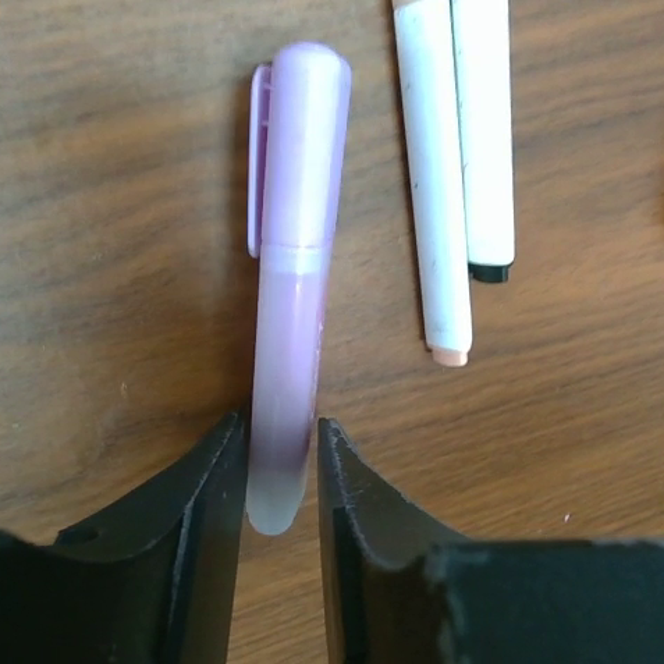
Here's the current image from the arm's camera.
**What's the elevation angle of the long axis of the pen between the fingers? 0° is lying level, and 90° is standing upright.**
2°

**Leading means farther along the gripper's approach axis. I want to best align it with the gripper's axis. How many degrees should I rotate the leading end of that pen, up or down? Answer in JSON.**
{"turn": "down", "degrees": 61}

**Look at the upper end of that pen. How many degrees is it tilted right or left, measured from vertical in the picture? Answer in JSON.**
{"direction": "right", "degrees": 4}

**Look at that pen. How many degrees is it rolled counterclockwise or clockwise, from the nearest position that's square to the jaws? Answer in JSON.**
{"direction": "clockwise", "degrees": 4}

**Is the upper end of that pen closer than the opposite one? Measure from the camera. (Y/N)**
Y

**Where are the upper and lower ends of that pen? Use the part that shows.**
(306, 42) and (275, 534)

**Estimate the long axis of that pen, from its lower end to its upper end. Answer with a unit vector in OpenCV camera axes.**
(0.09, -0.95, -0.32)

